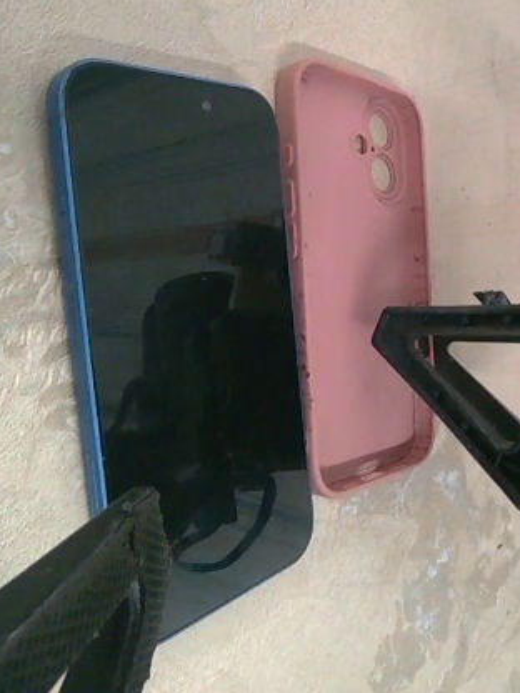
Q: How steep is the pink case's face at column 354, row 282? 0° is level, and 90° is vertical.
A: 1°
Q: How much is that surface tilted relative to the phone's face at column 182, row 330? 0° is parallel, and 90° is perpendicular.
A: 1°
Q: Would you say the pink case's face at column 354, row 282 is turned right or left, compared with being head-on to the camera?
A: Right
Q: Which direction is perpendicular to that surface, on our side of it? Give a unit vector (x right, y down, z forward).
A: (0.68, 0.00, -0.73)
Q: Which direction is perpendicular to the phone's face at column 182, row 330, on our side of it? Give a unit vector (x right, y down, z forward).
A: (0.68, 0.02, -0.73)
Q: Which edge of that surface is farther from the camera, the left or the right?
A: The right edge
